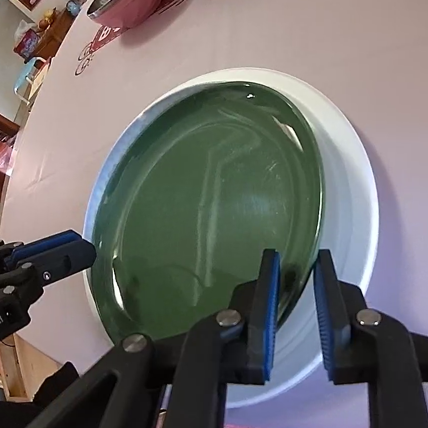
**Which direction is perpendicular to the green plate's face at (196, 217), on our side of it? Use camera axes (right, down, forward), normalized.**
(-0.61, -0.23, -0.75)

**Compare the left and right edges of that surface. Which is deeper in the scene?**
Left.

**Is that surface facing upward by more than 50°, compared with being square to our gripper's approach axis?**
No.

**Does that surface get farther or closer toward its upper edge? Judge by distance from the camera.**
Farther.

